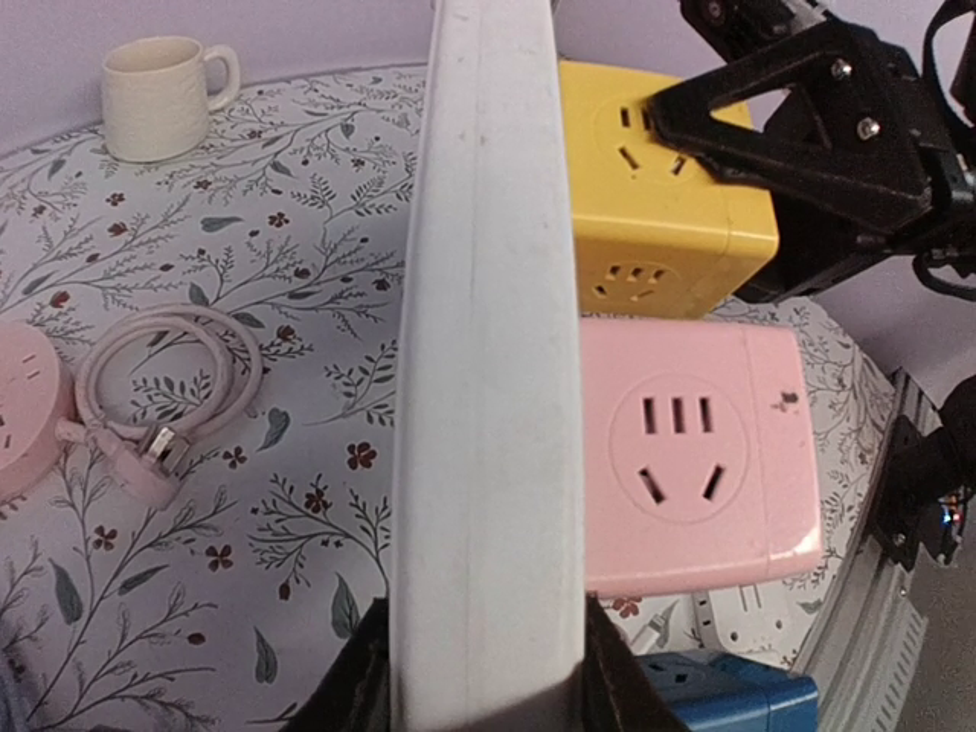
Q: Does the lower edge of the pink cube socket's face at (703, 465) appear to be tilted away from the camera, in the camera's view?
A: No.
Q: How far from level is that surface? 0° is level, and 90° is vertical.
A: 24°.
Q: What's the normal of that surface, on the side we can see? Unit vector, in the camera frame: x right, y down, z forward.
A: [0.03, -0.32, -0.95]
